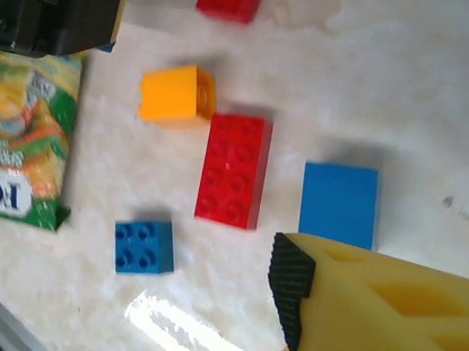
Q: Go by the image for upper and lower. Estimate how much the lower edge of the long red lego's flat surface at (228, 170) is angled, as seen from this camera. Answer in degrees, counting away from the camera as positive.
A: -5
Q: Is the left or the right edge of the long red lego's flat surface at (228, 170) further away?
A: The left edge.
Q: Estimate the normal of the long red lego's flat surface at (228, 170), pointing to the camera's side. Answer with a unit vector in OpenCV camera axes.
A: x=-0.29, y=-0.08, z=-0.95
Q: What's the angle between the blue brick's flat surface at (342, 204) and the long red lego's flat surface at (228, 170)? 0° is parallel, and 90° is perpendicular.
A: 2 degrees.
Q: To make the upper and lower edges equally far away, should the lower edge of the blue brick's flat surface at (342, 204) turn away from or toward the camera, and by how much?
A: Turn it away from the camera by 2 degrees.
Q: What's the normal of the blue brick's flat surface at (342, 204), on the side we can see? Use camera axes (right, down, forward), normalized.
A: x=-0.33, y=-0.09, z=-0.94
